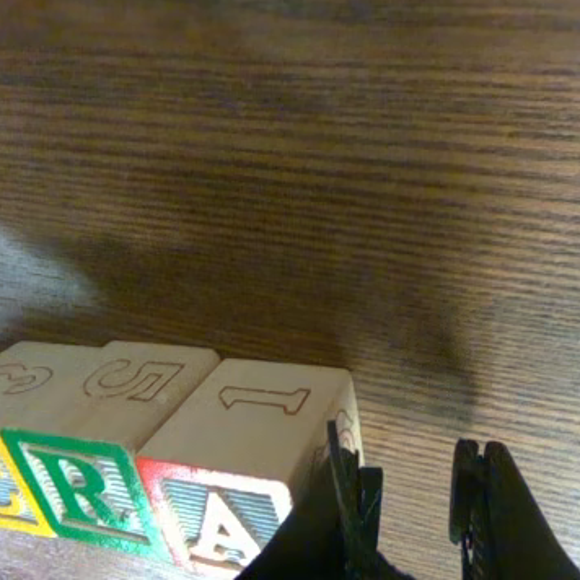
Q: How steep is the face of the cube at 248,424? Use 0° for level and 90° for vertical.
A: 88 degrees.
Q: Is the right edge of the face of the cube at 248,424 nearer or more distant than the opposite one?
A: Nearer.
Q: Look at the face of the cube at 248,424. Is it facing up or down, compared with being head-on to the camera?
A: Up.
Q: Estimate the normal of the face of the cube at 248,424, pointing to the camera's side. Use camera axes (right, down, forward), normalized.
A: [-0.17, -0.88, -0.44]
